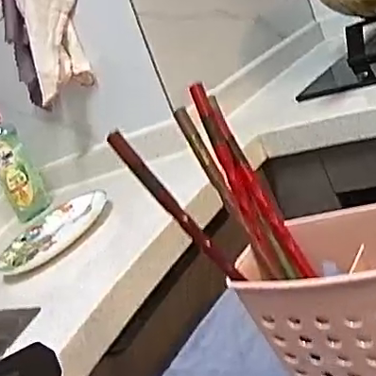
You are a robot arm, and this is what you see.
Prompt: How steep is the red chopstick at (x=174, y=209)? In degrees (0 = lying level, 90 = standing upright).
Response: 75 degrees

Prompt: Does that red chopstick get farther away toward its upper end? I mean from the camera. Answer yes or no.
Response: no

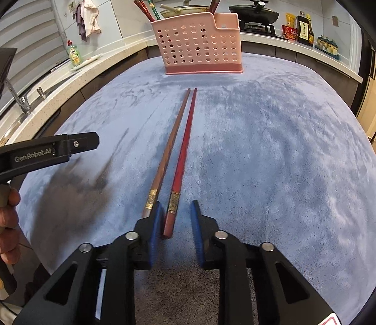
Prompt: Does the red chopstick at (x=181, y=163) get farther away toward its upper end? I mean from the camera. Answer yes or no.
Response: yes

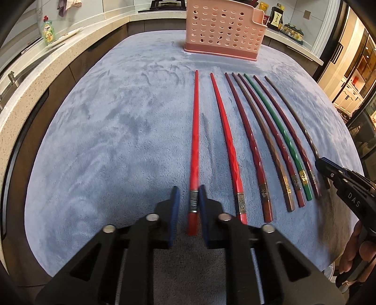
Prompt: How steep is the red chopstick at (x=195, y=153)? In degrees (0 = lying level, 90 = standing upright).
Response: 0 degrees

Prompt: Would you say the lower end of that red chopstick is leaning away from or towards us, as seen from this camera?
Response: towards us

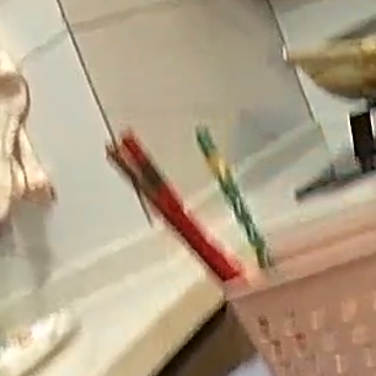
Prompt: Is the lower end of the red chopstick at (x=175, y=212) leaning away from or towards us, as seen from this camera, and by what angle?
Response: away from us by 4 degrees

